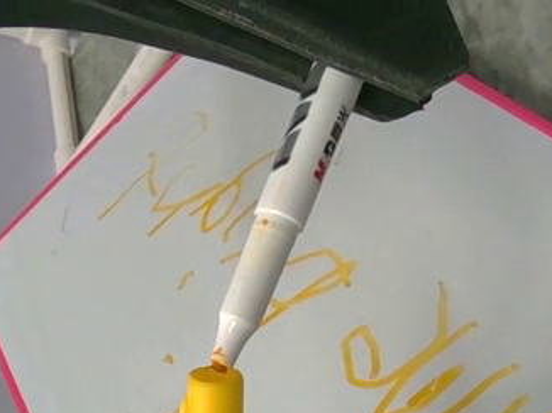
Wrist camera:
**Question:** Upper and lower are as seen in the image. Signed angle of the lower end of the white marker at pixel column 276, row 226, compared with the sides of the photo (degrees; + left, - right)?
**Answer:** 22

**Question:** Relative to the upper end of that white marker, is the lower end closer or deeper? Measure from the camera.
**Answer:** Closer

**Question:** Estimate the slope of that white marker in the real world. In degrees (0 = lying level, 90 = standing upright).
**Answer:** 22°

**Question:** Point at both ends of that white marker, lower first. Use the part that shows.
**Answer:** column 219, row 368 and column 338, row 70

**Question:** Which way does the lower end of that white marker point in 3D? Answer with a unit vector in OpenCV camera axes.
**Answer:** (-0.36, 0.88, -0.30)

